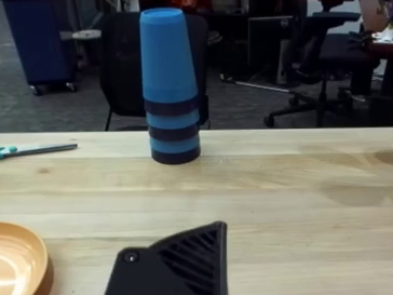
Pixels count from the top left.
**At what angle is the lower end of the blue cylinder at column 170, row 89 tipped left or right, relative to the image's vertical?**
6 deg right

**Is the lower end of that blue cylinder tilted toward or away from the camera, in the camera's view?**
away from the camera

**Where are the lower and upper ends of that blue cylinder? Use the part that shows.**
column 177, row 163 and column 162, row 8

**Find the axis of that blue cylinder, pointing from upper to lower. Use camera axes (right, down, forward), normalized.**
(0.06, 0.91, 0.40)

